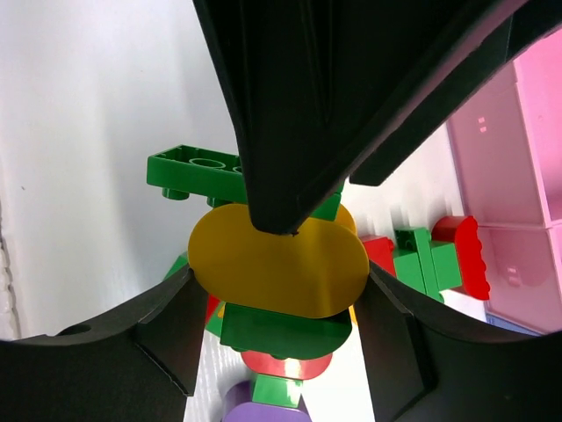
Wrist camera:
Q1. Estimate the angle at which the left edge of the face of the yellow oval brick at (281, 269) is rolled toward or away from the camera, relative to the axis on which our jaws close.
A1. 3° away

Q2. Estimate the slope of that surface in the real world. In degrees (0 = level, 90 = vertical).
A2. 20°

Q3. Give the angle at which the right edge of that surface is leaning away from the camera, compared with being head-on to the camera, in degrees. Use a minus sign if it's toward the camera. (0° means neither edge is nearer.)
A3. -3

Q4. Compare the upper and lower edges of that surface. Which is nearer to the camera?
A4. upper

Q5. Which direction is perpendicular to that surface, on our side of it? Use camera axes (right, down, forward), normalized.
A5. (-0.05, 0.29, -0.96)

